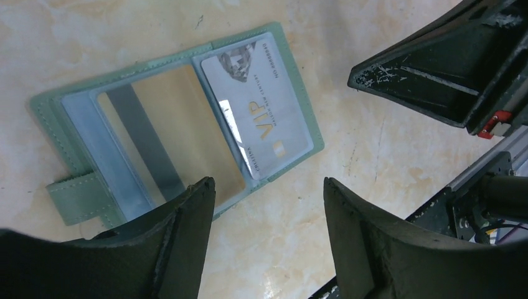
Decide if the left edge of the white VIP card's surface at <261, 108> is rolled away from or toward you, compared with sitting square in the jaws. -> Toward
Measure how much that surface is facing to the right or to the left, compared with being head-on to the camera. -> Right by 32°
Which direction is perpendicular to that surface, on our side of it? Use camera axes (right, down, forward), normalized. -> [0.52, -0.01, -0.85]
